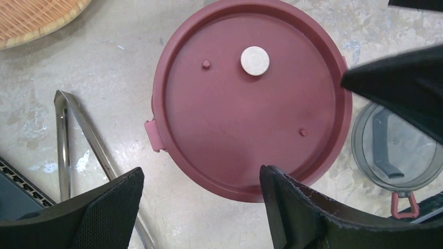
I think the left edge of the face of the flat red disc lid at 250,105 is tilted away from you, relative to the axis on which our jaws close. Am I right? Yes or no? no
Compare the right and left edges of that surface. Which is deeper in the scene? right
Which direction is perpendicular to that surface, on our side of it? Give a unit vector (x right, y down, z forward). x=0.16, y=0.00, z=-0.99
